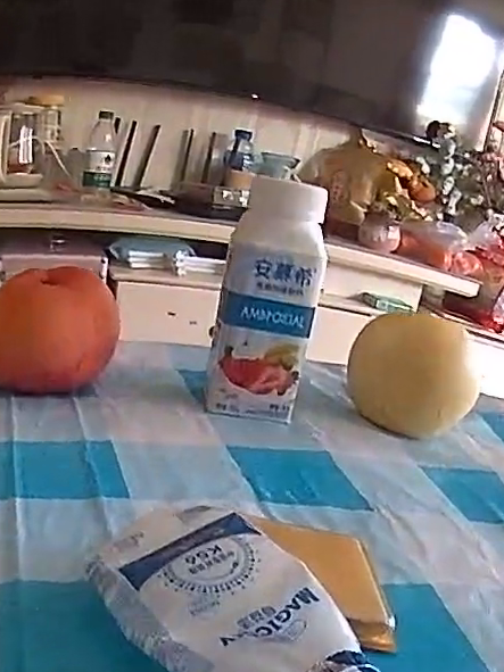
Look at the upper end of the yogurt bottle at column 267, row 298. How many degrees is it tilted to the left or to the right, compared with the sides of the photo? 11 degrees right
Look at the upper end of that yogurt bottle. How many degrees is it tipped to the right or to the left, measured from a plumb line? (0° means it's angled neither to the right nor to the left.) 1 degree left
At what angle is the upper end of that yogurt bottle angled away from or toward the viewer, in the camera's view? 6 degrees toward
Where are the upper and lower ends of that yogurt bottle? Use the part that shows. column 290, row 180 and column 244, row 419
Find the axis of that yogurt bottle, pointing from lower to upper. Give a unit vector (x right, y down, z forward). x=0.18, y=-0.97, z=-0.16
